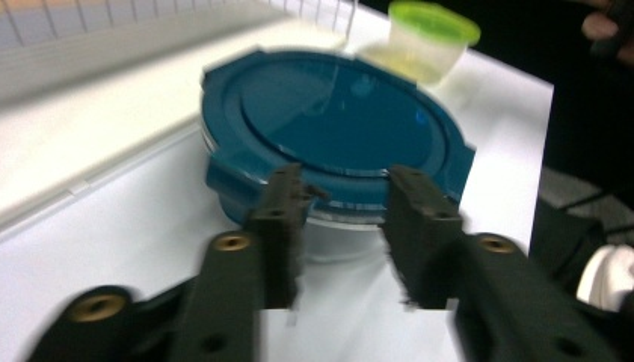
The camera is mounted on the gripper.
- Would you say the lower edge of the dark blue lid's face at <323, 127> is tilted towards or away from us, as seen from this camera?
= towards us
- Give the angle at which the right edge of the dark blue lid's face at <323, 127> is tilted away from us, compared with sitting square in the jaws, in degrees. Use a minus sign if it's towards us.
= 11
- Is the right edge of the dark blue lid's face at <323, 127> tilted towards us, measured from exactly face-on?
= nope
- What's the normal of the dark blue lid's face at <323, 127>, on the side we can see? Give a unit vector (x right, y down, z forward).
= [0.20, -0.68, -0.70]
